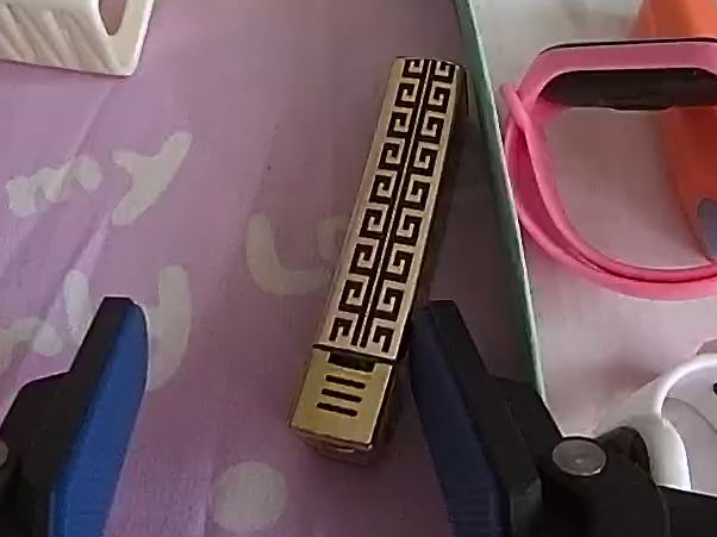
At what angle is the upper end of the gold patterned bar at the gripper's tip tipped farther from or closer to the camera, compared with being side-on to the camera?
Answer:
24 degrees farther from the camera.
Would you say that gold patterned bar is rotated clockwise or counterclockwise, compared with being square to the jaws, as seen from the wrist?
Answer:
Clockwise.
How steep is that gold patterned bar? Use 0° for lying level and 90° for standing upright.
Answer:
0 degrees.
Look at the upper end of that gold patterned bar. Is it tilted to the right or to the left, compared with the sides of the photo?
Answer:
To the right.
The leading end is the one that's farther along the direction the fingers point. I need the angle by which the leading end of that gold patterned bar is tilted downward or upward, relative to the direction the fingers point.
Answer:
45 degrees upward.
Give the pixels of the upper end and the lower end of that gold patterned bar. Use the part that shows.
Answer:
<430, 56> and <331, 454>
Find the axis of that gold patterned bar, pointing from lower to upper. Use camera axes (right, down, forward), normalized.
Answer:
(0.24, -0.91, 0.35)
